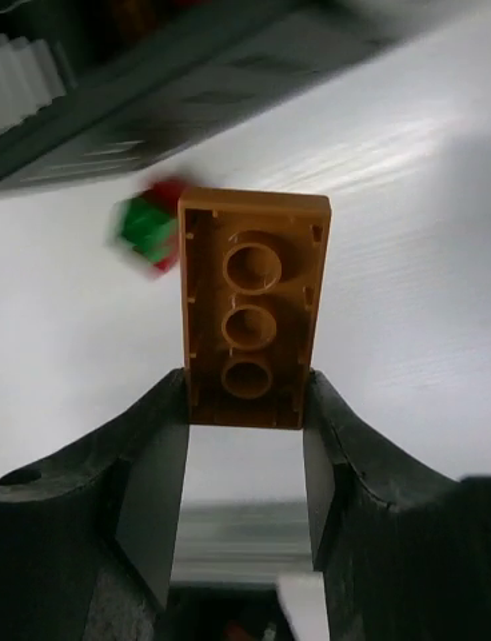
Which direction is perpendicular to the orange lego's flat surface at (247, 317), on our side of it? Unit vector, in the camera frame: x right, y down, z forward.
[-0.09, 0.50, -0.86]
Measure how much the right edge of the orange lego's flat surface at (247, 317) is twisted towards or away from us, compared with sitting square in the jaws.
Towards by 3 degrees
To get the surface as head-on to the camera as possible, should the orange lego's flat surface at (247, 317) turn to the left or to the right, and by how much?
Turn it right by 6 degrees
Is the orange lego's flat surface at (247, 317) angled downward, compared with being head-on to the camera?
Yes
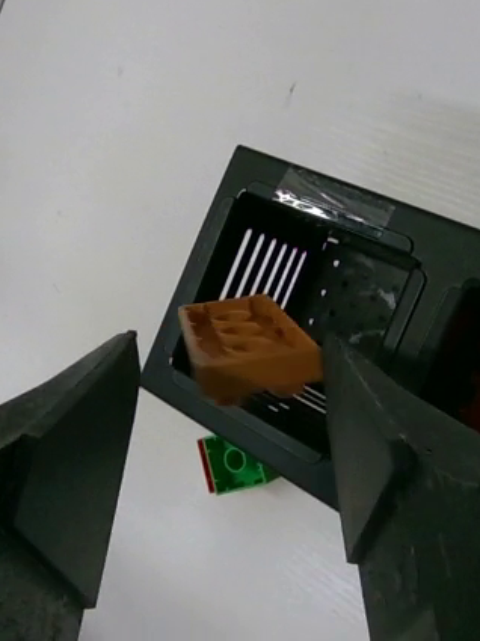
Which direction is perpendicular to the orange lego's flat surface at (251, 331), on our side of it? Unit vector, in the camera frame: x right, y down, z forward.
[-0.06, -0.94, -0.34]
